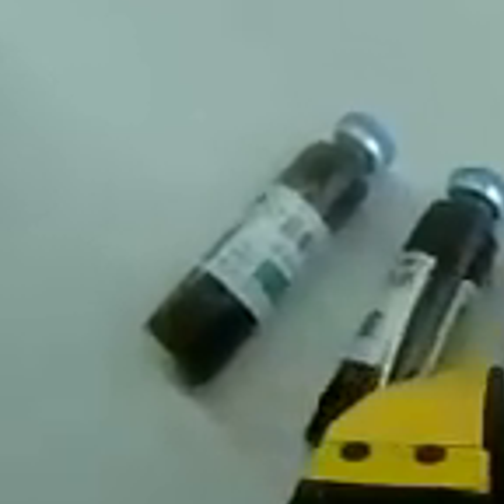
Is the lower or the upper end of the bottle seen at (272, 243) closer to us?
Lower.
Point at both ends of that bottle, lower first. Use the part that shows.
(168, 362) and (379, 124)
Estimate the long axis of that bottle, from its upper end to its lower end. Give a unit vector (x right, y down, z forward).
x=-0.66, y=0.72, z=-0.20
